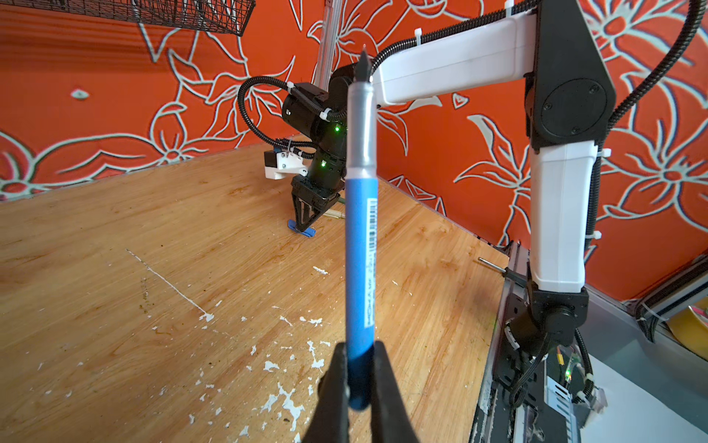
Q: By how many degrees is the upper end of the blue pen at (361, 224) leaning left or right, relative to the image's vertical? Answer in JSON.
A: {"direction": "right", "degrees": 1}
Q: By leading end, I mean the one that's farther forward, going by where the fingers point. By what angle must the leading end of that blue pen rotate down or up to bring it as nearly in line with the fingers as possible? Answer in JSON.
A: {"turn": "down", "degrees": 68}
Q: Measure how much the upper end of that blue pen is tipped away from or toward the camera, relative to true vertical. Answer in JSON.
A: {"direction": "away", "degrees": 30}
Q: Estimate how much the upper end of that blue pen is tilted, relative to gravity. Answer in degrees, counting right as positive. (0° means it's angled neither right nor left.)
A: -21
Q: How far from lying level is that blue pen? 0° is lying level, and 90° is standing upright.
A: 55°.
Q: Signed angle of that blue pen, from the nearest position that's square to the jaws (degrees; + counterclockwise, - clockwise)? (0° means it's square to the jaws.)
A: -1
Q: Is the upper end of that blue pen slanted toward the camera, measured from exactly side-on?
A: Yes.
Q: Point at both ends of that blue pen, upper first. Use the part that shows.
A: (362, 50) and (359, 409)
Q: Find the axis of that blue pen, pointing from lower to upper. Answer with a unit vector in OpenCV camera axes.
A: x=0.01, y=-0.99, z=-0.11
